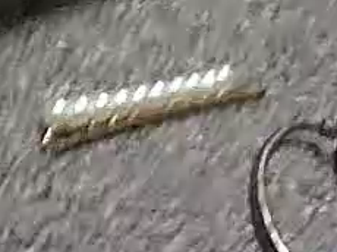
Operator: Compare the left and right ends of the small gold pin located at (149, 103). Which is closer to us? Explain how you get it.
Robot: Ends: right (261, 75); left (37, 129)
Axis, left to right (right, down, forward): [0.71, -0.18, 0.68]
Result: the left end
